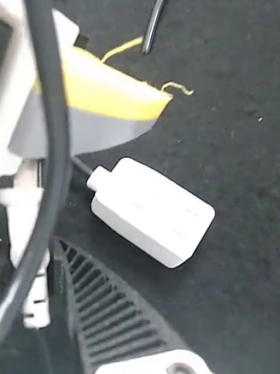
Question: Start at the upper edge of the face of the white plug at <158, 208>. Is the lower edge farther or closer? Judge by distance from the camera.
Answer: closer

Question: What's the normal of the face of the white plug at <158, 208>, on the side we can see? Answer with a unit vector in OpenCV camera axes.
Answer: x=0.23, y=-0.43, z=-0.87

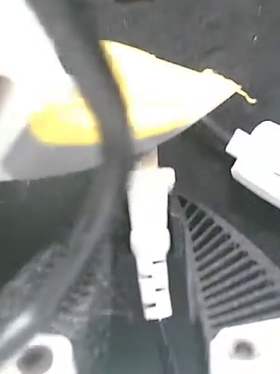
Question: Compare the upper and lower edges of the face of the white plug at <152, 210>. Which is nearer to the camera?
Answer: the upper edge

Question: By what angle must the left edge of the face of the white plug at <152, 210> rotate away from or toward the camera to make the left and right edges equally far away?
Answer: turn it away from the camera by 17 deg

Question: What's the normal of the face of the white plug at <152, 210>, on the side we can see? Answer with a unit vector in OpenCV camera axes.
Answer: x=0.26, y=0.15, z=-0.95

